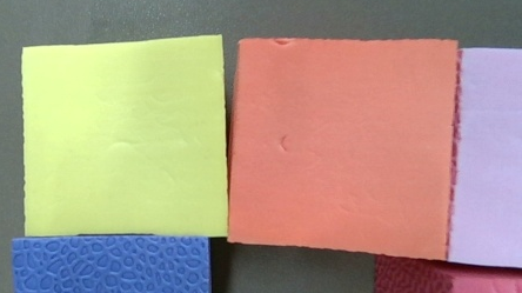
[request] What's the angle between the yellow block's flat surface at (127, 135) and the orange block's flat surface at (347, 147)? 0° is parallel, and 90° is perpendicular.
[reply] 1 deg
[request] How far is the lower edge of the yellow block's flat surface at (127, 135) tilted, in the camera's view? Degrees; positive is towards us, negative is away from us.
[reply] 4
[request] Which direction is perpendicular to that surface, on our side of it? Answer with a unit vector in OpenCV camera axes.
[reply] (0.11, -0.04, -0.99)
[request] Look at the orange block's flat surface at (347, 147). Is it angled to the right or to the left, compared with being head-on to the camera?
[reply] to the right
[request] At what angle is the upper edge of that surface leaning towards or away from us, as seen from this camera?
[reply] away from us by 3 deg
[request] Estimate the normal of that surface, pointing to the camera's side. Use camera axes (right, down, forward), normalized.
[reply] (0.10, -0.05, -0.99)
